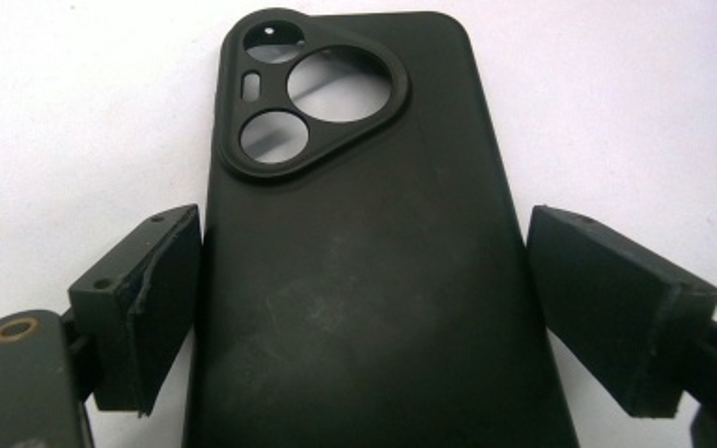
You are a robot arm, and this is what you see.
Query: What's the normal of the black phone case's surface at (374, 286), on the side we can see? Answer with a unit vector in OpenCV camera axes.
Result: x=0.05, y=-0.38, z=-0.92
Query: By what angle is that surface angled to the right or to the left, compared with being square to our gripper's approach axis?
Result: 3 degrees left.
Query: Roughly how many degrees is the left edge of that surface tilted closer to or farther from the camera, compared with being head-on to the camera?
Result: 5 degrees closer.
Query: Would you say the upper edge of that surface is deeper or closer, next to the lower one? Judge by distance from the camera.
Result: Deeper.
